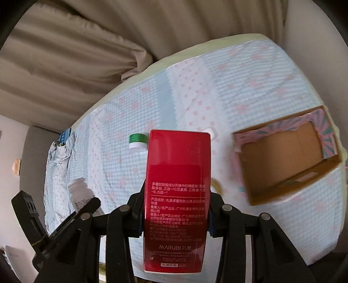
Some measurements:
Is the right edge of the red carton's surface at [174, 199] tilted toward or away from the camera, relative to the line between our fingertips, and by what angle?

1° toward.

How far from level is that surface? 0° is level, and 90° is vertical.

25°.

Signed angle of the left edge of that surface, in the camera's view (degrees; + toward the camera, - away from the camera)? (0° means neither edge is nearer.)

0

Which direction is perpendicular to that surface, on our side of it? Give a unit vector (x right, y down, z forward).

(0.00, -0.30, -0.95)

